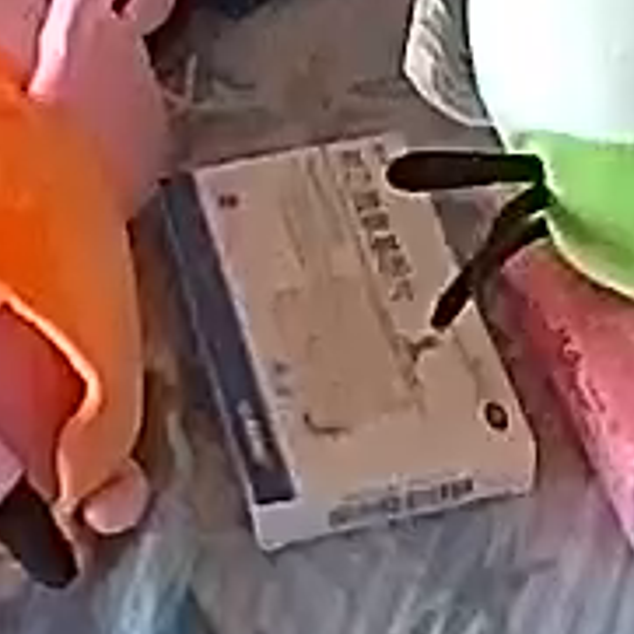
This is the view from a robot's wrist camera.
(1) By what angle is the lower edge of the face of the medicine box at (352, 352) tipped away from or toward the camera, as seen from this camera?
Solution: toward by 42°
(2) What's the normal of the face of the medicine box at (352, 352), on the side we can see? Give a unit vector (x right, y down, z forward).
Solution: [-0.04, -0.68, -0.73]
